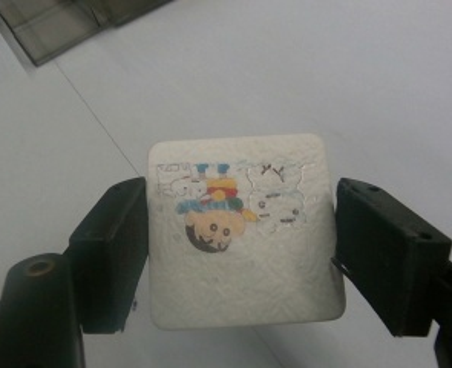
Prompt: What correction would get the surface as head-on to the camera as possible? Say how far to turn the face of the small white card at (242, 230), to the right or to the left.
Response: turn it left by 5 degrees

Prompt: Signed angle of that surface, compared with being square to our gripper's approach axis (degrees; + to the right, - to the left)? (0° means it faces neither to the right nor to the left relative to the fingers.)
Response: 0

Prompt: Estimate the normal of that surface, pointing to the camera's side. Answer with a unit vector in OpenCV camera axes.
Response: [0.04, -0.20, -0.98]

